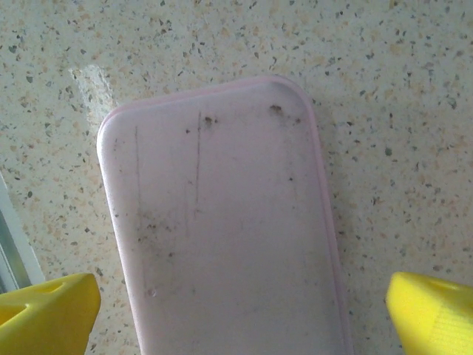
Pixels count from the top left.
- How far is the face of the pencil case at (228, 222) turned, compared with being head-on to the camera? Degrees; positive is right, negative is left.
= -4
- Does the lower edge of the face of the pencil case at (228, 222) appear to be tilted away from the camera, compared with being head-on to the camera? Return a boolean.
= true
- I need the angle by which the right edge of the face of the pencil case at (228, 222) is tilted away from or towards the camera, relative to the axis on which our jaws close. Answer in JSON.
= {"direction": "towards", "degrees": 1}
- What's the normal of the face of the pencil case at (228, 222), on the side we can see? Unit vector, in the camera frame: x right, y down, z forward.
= [-0.04, 0.09, -1.00]
